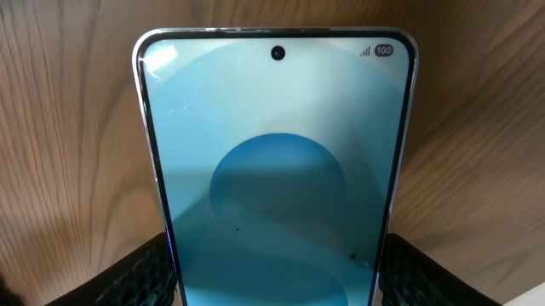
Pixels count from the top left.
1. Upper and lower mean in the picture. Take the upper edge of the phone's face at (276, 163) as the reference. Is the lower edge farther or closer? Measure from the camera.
farther
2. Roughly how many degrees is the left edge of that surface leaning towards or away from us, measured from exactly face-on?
3 deg towards us
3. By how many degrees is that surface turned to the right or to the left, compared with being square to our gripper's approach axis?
3 deg to the right
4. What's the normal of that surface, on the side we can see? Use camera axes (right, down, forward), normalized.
x=0.04, y=0.36, z=-0.93
